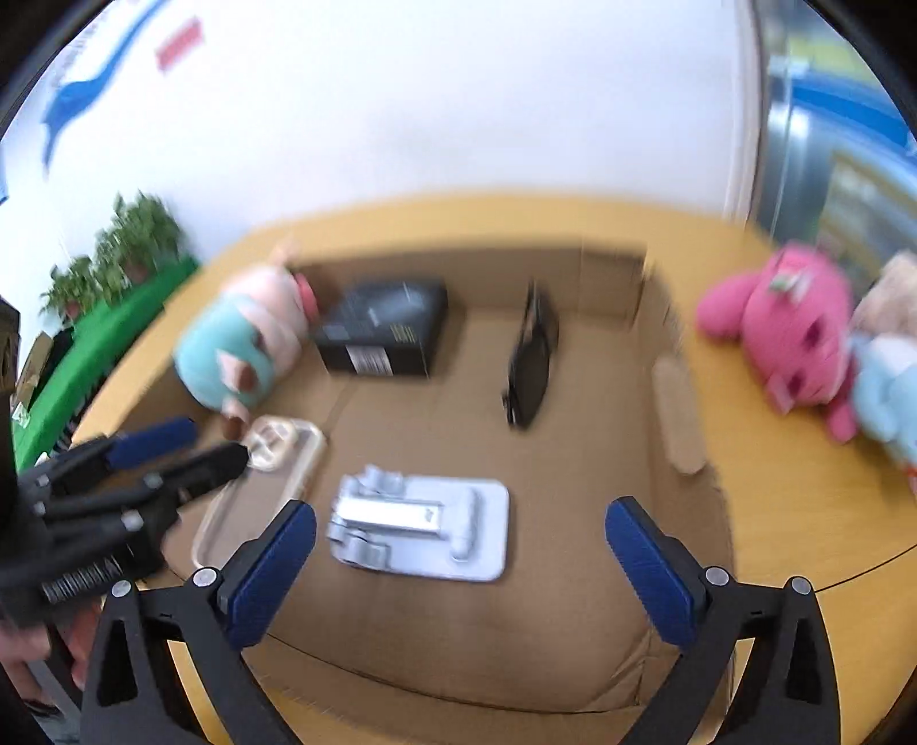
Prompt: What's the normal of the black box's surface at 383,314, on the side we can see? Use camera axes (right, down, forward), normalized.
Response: [-0.08, -0.68, -0.73]

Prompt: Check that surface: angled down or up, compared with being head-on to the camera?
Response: up

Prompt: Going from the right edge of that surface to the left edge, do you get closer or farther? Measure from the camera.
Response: farther

